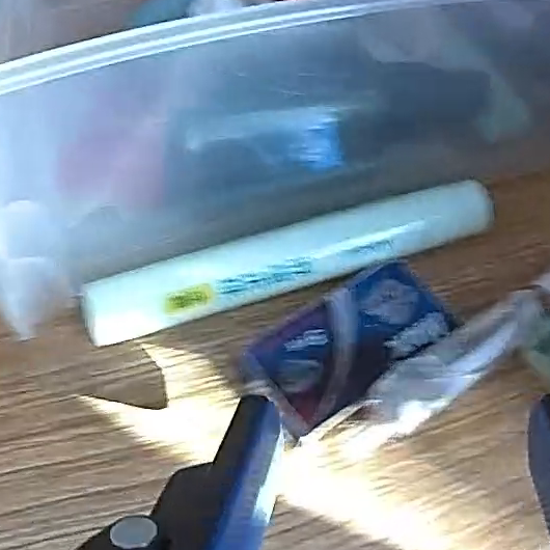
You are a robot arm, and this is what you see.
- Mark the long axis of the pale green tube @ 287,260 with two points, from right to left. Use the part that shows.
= 491,199 and 84,323
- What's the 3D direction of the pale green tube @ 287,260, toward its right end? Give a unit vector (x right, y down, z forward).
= x=0.94, y=-0.29, z=0.18
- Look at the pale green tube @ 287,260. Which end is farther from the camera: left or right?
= Right
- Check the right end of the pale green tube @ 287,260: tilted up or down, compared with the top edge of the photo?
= Up
